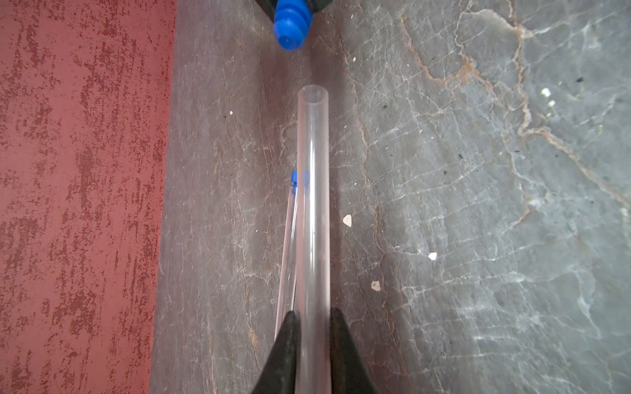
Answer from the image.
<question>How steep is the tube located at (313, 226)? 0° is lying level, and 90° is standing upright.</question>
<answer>4°</answer>
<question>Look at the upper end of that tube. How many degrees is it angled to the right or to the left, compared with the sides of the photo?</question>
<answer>1° right</answer>
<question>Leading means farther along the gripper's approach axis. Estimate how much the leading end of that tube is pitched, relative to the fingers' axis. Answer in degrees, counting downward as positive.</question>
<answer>-51</answer>
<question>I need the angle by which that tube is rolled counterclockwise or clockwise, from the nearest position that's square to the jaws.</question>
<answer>1° CW</answer>
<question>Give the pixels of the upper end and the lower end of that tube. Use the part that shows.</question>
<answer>(315, 85) and (311, 393)</answer>
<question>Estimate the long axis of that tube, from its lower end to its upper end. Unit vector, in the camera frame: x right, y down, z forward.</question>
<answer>x=0.01, y=-0.98, z=0.21</answer>
